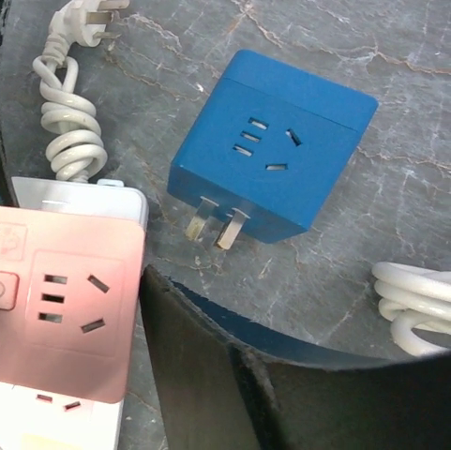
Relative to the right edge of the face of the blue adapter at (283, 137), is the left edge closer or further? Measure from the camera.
closer

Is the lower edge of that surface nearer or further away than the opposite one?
nearer

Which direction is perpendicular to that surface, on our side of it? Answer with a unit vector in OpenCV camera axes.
(0.17, -0.13, -0.98)

